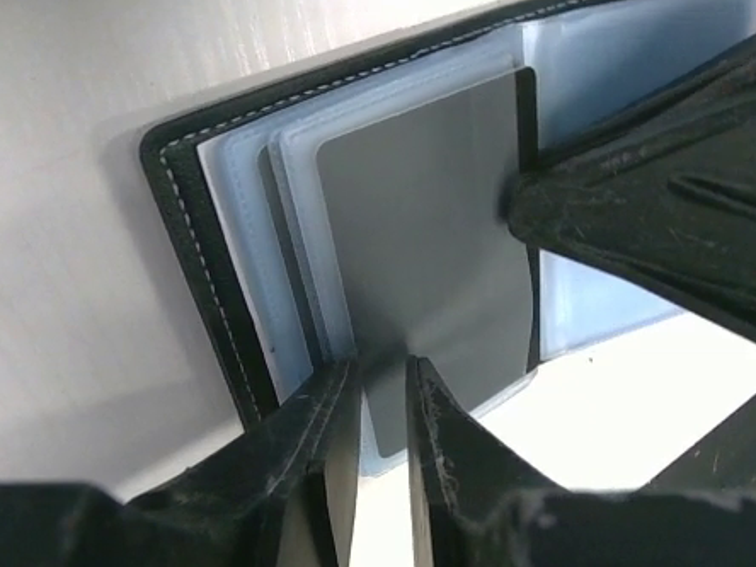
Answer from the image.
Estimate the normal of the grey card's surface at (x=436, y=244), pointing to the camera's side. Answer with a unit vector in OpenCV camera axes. (0.50, 0.41, -0.76)
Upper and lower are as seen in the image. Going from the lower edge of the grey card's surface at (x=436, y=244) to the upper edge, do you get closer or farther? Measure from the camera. Closer.
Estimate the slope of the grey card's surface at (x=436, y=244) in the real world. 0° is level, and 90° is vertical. 1 degree.
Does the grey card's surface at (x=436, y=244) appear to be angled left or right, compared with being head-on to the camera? Right.
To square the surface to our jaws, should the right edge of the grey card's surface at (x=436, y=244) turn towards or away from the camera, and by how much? Turn it towards the camera by 33 degrees.
